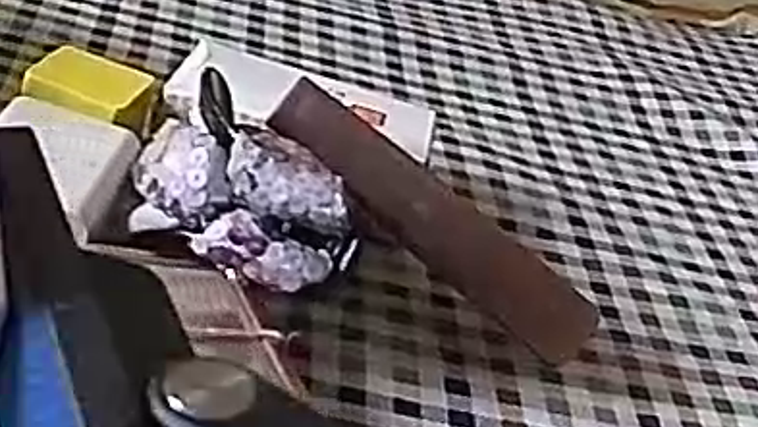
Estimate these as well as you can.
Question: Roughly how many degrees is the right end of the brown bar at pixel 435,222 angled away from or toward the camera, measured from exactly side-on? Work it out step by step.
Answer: Ends: right 582,348; left 284,96
Axis, left to right (right, down, forward): [0.76, 0.64, -0.08]
Result: toward by 2 degrees

